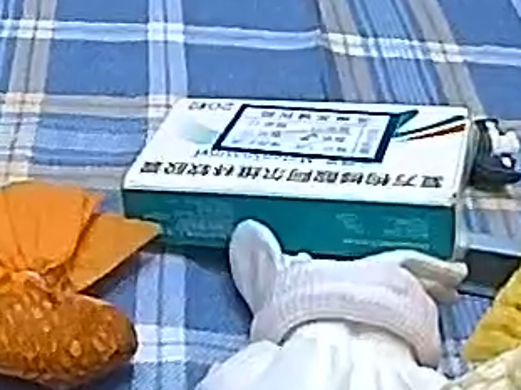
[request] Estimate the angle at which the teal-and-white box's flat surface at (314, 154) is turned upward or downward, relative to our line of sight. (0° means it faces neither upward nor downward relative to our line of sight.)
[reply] 59 degrees upward.
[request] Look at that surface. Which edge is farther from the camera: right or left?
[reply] The left edge.
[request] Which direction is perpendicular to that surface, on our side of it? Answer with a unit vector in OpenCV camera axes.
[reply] [-0.11, -0.83, -0.55]
